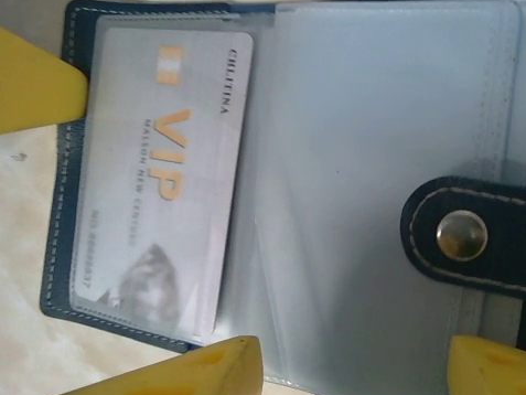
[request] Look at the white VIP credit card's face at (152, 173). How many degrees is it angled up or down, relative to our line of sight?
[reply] up by 5 degrees
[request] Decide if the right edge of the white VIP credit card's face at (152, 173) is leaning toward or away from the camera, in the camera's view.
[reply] toward
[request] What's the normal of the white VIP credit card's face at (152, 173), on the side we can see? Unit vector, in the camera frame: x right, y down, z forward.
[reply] x=-0.50, y=-0.02, z=-0.86
